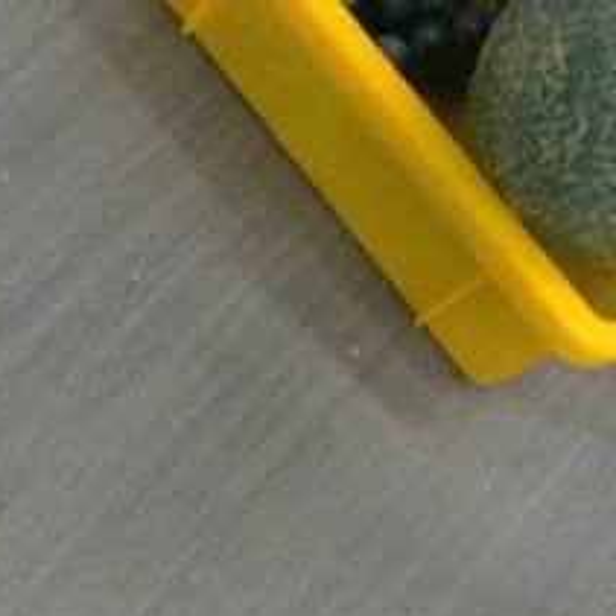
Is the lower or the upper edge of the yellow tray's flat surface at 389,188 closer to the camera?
Upper.
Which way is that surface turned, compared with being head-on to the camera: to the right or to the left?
Left.
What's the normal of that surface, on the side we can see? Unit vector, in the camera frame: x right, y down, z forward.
x=-0.72, y=0.52, z=-0.47
